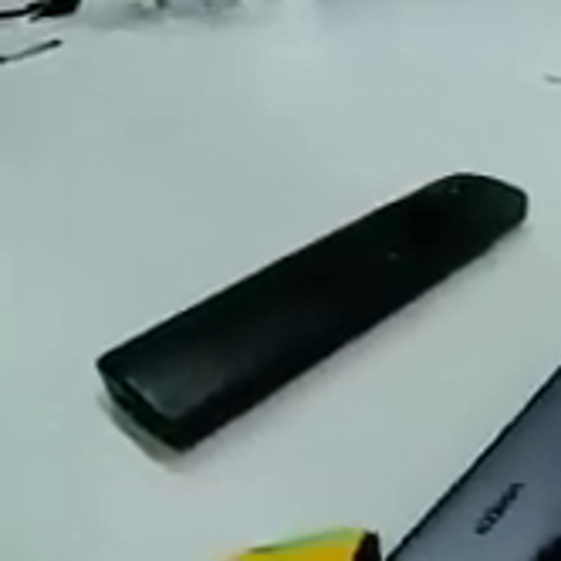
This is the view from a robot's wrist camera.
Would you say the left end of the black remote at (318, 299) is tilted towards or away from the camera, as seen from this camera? Towards
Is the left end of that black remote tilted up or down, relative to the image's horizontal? Down
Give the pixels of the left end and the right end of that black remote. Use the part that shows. (124, 418) and (514, 179)
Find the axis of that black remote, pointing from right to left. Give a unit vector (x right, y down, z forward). x=-0.74, y=0.41, z=-0.53
